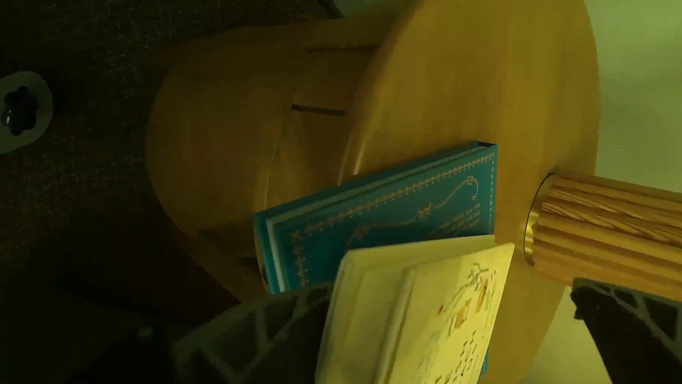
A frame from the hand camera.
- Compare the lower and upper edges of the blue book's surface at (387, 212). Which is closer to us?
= The upper edge.
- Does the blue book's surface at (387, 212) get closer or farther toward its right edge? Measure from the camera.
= Farther.
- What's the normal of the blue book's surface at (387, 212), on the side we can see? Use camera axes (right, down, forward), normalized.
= (0.60, 0.20, -0.78)
